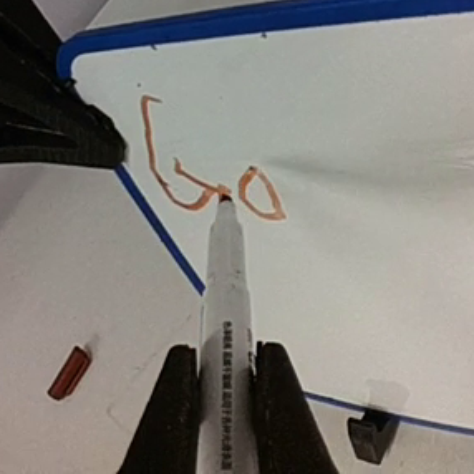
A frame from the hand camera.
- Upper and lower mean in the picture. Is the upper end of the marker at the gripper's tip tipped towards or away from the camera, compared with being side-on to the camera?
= away
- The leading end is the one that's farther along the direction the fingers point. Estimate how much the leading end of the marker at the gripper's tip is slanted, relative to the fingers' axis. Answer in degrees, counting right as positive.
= 0
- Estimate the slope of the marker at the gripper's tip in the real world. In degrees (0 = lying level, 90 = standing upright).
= 25°
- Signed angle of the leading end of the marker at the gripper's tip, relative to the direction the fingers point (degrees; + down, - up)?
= 9
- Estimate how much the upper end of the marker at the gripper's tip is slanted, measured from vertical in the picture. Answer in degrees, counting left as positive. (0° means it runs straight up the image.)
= 0
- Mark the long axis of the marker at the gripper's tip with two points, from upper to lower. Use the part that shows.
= (x=226, y=191) and (x=225, y=473)
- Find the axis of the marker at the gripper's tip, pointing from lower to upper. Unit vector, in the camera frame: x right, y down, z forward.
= (-0.01, -0.55, 0.83)
